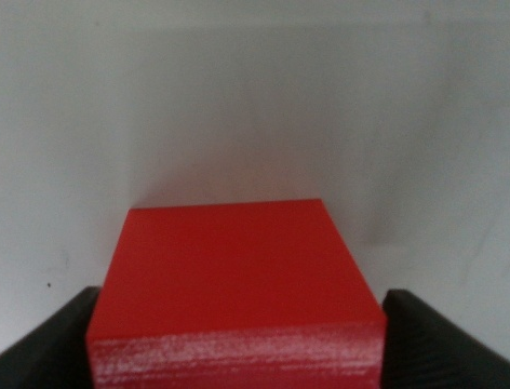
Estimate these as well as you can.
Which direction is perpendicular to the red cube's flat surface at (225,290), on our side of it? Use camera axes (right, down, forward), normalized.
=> x=0.01, y=-0.89, z=-0.45
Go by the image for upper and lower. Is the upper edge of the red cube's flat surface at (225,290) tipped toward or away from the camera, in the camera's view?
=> Away.
